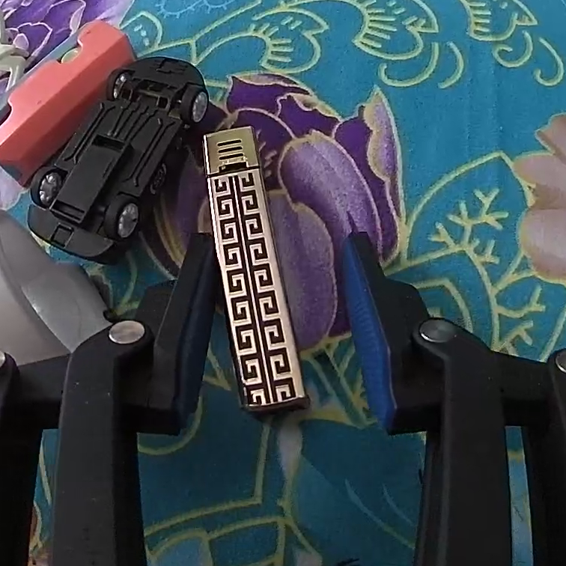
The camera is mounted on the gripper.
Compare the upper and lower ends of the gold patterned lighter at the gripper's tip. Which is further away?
upper
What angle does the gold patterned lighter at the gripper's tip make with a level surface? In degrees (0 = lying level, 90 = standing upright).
1 deg
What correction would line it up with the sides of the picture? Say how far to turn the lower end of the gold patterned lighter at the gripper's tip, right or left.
turn it 10 deg left
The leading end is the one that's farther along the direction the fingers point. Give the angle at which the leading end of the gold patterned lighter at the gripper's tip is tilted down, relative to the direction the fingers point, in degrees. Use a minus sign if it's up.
-38
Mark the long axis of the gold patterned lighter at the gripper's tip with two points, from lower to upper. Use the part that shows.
x=274, y=413 and x=226, y=130
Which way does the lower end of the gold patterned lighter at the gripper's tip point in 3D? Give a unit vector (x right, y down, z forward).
(0.19, 0.93, -0.30)
